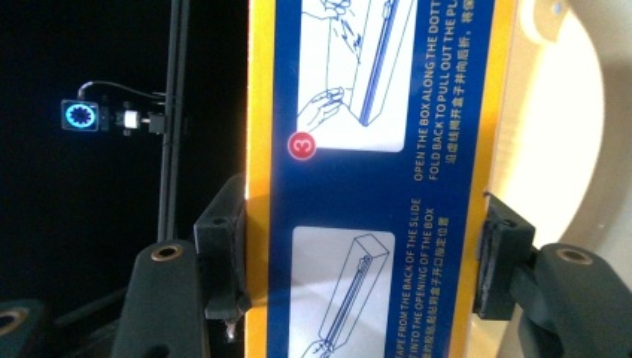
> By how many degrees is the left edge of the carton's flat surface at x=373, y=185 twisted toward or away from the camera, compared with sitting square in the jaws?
away by 5°
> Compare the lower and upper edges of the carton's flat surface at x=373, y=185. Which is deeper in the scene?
lower
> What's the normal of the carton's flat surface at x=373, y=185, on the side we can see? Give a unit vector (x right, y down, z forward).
(-0.08, 0.19, -0.98)
